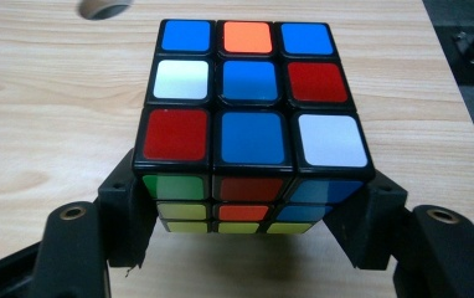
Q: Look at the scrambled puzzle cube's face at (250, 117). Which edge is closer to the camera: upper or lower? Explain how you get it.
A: Normal (right, down, forward): [0.08, -0.44, -0.89]
Result: lower
